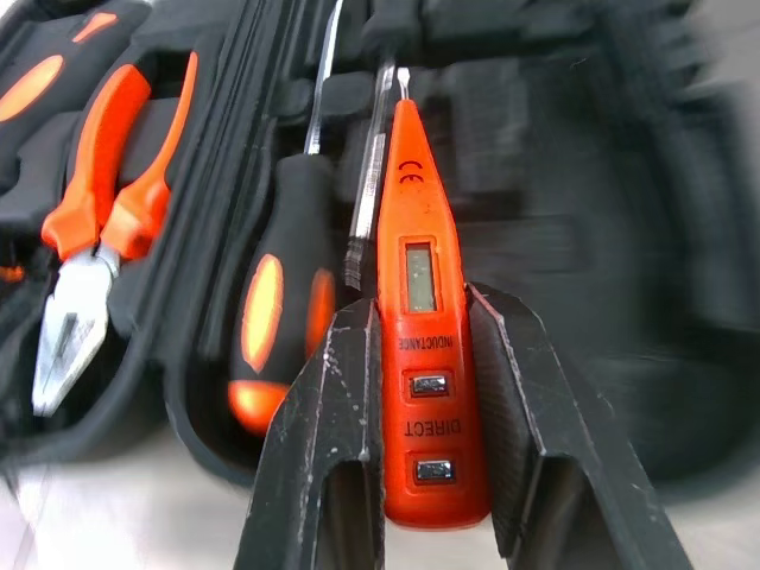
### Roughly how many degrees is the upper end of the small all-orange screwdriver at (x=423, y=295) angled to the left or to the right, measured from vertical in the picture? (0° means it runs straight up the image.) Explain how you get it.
Ends: upper (x=407, y=68); lower (x=438, y=528)
Result: Left by 4°

